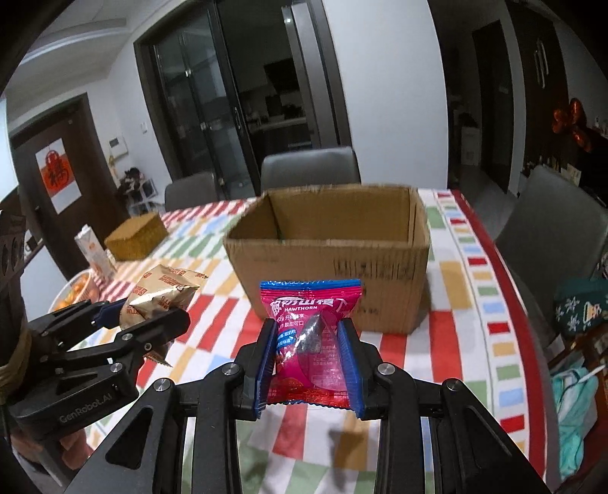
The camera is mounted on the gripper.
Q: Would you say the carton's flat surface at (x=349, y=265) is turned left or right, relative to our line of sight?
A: Left.
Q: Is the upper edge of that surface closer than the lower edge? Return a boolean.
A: True
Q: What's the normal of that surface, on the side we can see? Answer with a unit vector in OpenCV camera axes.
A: [-0.29, 0.61, -0.74]
